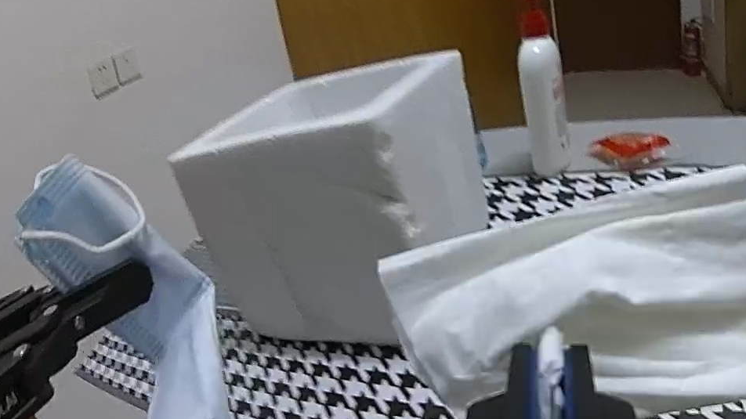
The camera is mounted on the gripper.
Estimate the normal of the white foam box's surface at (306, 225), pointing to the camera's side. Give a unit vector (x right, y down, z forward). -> [-0.36, 0.49, -0.79]
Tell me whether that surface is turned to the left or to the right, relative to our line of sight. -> to the left
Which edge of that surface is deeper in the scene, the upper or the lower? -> the lower edge
